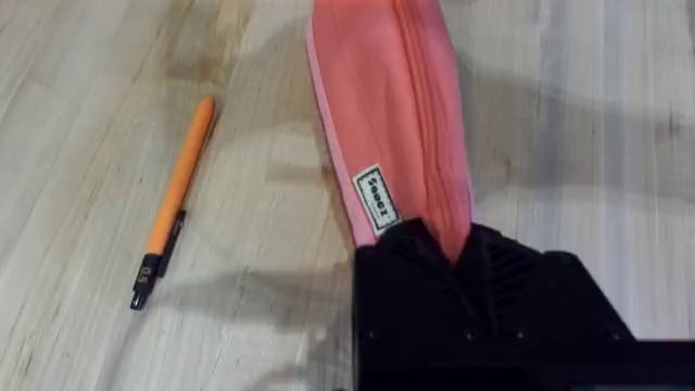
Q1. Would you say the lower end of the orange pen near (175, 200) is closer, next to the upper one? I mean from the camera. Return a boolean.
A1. True

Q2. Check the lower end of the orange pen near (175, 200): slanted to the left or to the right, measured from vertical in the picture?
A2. Left

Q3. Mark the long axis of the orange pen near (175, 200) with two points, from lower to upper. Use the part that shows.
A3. (138, 309) and (209, 97)

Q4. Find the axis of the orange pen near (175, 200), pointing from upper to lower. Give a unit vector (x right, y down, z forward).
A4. (-0.17, 0.93, -0.33)

